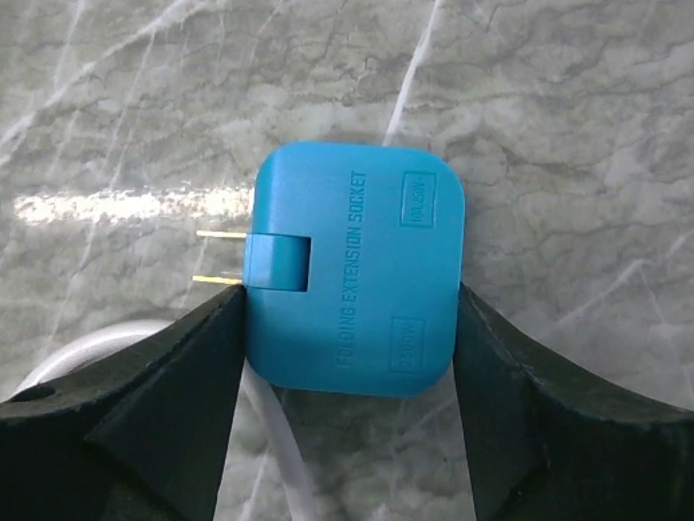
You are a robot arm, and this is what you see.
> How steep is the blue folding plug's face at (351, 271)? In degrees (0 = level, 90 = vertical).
1 degree
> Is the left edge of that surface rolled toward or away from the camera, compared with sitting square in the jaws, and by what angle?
1 degree away
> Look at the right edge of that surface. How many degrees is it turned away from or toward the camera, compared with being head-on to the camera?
4 degrees toward
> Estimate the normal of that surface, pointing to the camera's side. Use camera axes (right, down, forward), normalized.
(-0.07, -0.01, -1.00)
